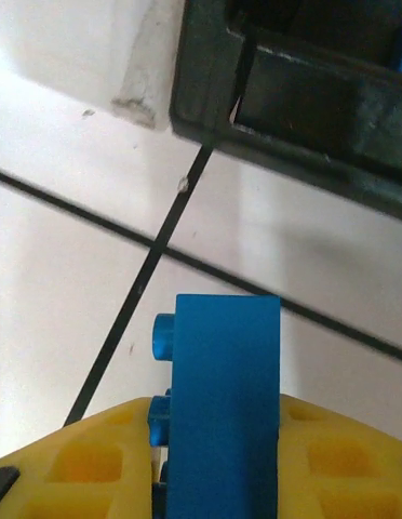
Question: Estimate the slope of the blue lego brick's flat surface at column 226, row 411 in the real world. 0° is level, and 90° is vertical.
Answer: 6 degrees

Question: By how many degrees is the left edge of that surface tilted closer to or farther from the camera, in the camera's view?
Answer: closer to the camera by 4 degrees

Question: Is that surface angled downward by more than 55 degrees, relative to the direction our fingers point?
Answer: no

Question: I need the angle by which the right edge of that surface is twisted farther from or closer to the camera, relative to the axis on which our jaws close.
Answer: farther from the camera by 2 degrees

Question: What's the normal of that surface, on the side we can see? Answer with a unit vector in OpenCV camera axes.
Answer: [0.01, -0.25, -0.97]

